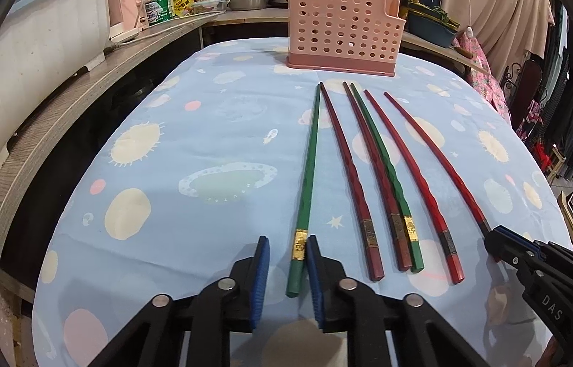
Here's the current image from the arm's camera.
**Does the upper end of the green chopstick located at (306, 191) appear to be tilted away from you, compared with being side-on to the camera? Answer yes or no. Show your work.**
Ends: upper (318, 84); lower (291, 297)
Axis, lower to upper (right, down, forward): x=0.16, y=-0.76, z=0.63
Result: Yes.

